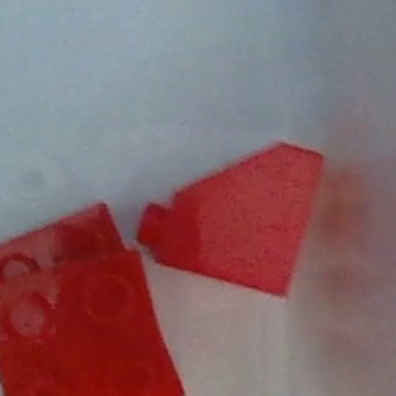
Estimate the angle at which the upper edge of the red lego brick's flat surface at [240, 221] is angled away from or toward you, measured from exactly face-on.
0 degrees

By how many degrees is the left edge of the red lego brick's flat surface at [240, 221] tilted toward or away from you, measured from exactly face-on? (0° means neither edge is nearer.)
toward me by 5 degrees

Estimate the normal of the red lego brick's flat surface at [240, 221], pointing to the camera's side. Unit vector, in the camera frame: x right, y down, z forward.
(0.03, -0.04, -1.00)

